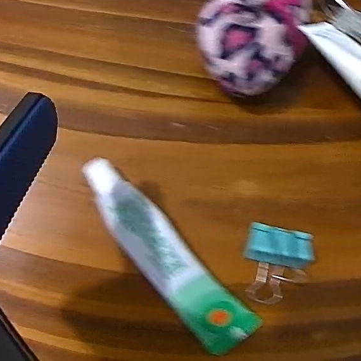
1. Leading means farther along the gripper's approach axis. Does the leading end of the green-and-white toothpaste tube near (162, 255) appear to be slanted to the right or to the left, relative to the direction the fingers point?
To the left
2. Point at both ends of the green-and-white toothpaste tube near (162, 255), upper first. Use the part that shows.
(90, 160) and (244, 340)
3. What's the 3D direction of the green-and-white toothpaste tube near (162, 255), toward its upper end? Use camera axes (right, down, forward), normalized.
(-0.61, -0.79, 0.06)
